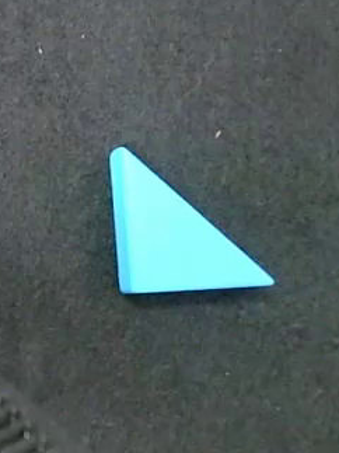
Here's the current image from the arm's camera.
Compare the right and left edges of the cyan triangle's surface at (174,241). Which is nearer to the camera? The left edge.
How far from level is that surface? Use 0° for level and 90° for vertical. 2°.
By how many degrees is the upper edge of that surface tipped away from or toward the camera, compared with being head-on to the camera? 5° away from the camera.
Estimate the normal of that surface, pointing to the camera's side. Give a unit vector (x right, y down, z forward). (0.41, -0.10, -0.90)
